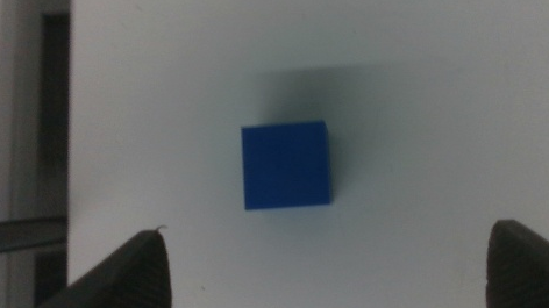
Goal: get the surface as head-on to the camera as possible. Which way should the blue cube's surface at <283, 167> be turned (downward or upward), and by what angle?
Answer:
turn it 2 deg down
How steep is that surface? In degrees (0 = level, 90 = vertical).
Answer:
4 deg
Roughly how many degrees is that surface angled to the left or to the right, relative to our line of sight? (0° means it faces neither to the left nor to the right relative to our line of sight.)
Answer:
6 deg left
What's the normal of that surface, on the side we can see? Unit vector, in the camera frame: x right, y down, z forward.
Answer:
x=-0.12, y=-0.05, z=-0.99
